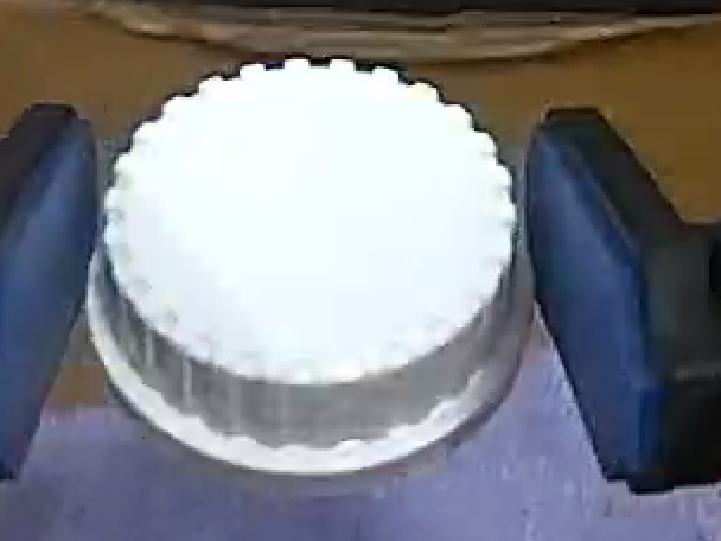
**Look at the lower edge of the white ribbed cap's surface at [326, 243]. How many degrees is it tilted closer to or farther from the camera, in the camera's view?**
35 degrees closer.

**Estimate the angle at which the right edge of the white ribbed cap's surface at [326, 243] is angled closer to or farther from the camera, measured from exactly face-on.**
4 degrees closer.

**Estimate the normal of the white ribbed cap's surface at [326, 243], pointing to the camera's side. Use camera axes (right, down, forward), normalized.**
[-0.05, -0.55, -0.83]

